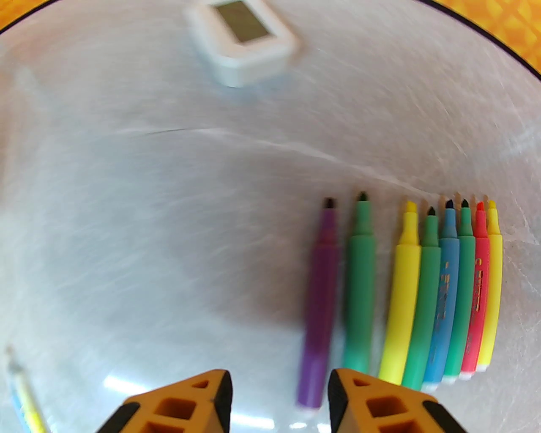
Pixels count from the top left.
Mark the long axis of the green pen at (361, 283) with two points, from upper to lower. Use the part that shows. (361, 192) and (355, 373)
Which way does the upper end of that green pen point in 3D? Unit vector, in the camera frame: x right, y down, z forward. [0.04, -0.98, 0.21]
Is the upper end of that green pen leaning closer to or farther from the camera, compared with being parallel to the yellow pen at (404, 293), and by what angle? 2° closer
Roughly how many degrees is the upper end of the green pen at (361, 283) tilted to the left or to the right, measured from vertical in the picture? 2° right
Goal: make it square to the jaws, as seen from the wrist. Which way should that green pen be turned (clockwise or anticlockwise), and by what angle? turn it 3° anticlockwise
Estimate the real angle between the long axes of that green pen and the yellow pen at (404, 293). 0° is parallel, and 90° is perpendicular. 6°
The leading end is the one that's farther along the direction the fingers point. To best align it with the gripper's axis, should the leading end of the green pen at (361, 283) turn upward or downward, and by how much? turn it 54° down
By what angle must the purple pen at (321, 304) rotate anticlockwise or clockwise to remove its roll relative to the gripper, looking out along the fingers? turn it 6° anticlockwise
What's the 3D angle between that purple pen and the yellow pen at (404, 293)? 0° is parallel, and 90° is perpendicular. 4°
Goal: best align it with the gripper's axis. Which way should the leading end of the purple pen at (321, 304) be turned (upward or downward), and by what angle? turn it 56° down
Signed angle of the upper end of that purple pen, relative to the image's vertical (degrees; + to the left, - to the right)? -5
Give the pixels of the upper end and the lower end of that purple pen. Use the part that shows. (328, 198) and (309, 407)
